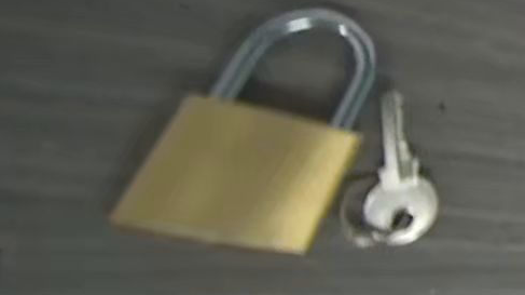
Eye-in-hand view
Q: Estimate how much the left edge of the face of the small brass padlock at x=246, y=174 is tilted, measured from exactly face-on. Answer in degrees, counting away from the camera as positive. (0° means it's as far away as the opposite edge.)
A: 1
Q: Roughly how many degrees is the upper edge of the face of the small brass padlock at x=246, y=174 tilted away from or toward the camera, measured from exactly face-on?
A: 1 degree away
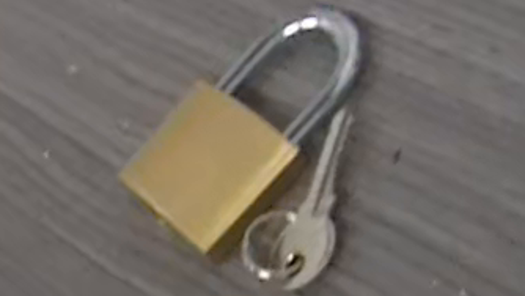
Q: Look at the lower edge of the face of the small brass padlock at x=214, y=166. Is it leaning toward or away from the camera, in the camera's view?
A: toward
